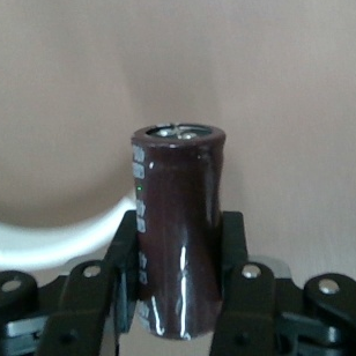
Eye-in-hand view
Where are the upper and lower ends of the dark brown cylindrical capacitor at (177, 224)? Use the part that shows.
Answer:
(179, 124) and (175, 339)
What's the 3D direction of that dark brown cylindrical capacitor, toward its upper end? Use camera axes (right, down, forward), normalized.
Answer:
(0.01, -0.96, -0.27)
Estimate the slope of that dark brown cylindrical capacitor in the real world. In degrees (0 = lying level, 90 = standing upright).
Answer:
4°
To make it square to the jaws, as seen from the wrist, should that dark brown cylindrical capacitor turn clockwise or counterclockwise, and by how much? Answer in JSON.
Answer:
{"turn": "counterclockwise", "degrees": 3}
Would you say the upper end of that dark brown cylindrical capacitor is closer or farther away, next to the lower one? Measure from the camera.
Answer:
closer
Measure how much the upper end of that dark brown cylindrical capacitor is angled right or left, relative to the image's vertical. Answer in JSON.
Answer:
{"direction": "right", "degrees": 1}
